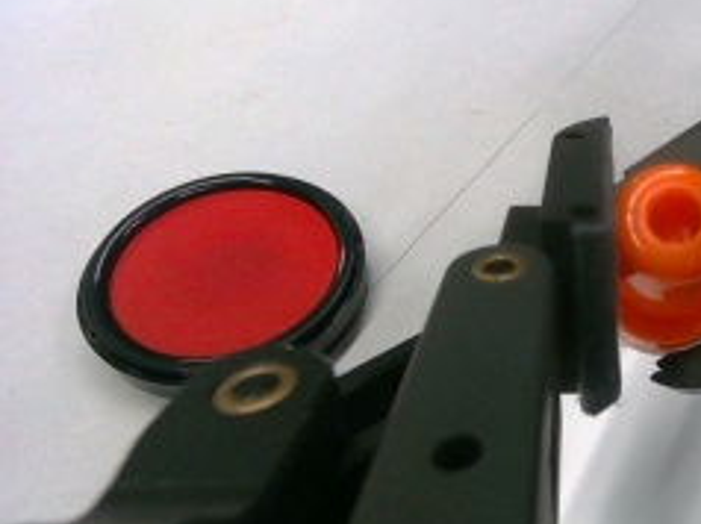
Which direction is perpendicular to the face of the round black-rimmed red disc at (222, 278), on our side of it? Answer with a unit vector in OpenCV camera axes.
[-0.14, -0.58, -0.81]

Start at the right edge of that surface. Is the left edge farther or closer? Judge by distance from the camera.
Farther

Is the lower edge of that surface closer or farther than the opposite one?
Closer

